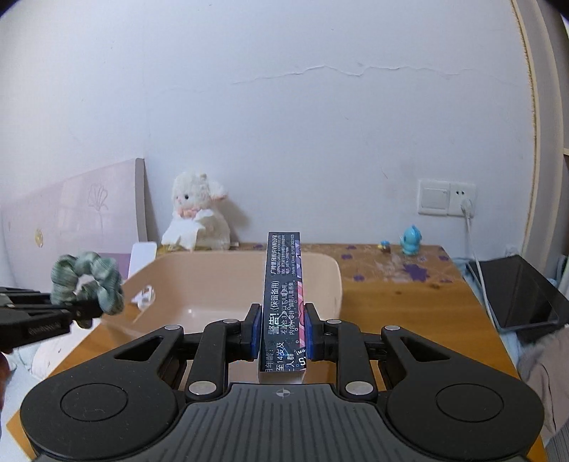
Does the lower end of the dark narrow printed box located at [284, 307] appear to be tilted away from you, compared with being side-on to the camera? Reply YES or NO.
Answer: NO
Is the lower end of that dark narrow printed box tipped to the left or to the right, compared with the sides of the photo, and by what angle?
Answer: Left by 1 degree
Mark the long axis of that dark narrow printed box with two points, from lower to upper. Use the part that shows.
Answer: [282, 383] and [285, 232]
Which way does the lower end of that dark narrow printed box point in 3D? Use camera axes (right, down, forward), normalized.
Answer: (-0.02, 0.59, -0.81)
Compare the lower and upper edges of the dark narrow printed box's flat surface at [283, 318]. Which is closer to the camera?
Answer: Lower
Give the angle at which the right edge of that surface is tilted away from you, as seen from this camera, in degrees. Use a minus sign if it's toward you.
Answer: -1
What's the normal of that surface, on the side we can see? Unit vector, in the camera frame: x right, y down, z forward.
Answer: (-0.02, -0.81, -0.59)
